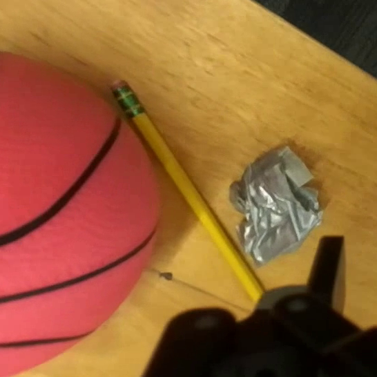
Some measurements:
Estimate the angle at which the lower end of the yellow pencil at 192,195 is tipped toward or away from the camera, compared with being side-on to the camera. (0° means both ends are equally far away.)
Away from the camera by 9°.
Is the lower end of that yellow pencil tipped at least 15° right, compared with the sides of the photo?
Yes.
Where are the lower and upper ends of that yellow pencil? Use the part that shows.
262,298 and 115,83
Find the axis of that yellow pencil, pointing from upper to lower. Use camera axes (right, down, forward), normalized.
(0.53, 0.84, 0.13)
